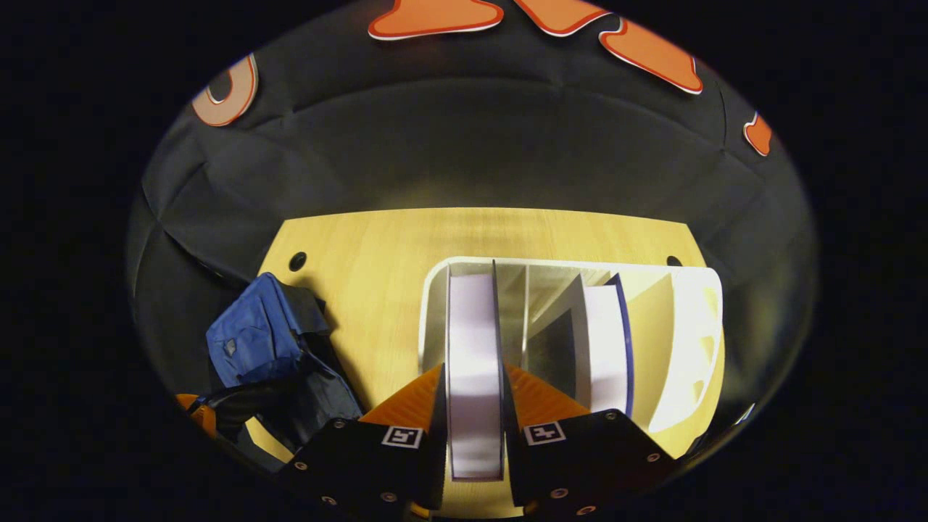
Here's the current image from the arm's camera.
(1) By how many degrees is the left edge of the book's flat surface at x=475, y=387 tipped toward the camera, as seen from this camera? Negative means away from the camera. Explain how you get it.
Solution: Normal (right, down, forward): (-0.05, -0.57, -0.82)
Result: 0
